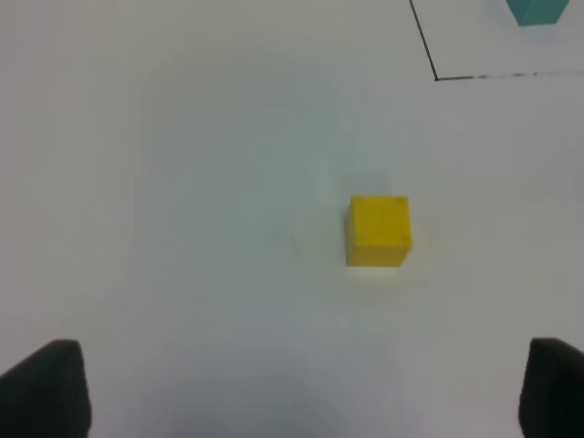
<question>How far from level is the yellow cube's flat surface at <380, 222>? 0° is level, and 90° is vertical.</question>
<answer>3 degrees</answer>
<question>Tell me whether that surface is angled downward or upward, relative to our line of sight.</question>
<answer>up</answer>
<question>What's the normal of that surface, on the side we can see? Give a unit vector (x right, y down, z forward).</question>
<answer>x=0.03, y=-0.45, z=-0.89</answer>
